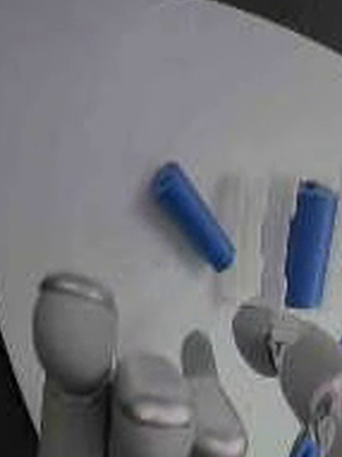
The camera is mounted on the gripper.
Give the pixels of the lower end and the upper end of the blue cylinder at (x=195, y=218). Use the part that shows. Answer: (x=229, y=265) and (x=159, y=171)
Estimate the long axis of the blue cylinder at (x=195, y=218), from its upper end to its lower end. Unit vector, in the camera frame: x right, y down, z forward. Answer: (0.60, 0.58, 0.55)
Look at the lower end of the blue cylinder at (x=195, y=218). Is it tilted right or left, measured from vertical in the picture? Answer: right
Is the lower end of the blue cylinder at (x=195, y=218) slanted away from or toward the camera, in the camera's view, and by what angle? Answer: 37° away
